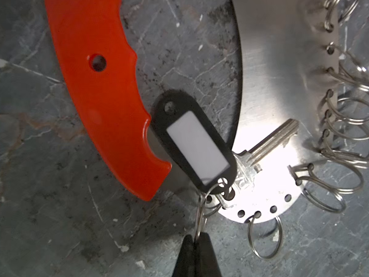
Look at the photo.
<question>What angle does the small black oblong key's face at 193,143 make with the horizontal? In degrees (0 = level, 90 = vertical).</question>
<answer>2 degrees.</answer>
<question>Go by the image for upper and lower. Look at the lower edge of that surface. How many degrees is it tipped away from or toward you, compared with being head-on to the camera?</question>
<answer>Away from me by 12 degrees.</answer>
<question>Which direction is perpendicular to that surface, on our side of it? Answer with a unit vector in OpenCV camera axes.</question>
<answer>(0.08, 0.18, -0.98)</answer>
